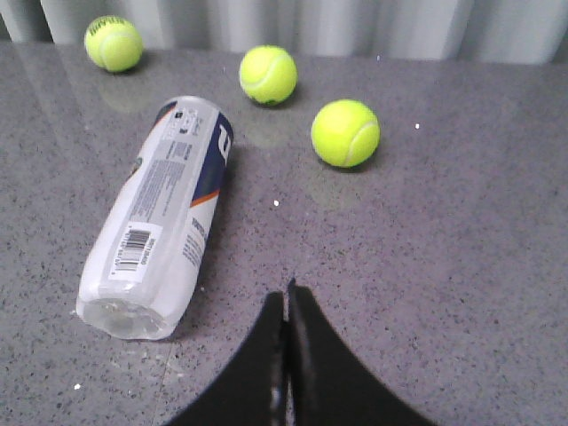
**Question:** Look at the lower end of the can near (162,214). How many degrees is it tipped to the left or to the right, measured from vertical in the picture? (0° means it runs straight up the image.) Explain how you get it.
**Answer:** Ends: lower (115,336); upper (205,99)
Result: Left by 21 degrees

